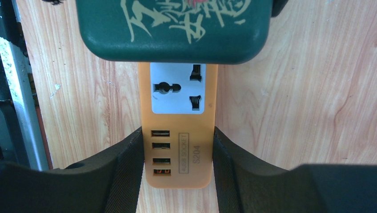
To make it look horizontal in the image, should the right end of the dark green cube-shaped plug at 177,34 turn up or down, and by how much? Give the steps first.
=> Ends: right 269,33; left 81,35
Result: turn it 1 degree down
